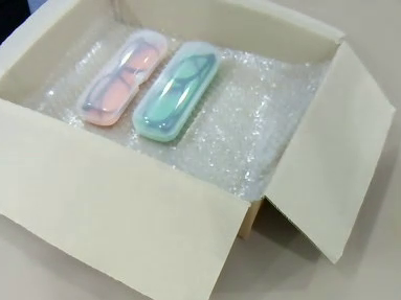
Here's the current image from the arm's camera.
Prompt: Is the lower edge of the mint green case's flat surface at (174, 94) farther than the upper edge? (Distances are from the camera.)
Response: Nope.

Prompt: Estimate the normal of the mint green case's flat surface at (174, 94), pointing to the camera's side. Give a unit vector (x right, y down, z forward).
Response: x=-0.01, y=-0.51, z=-0.86

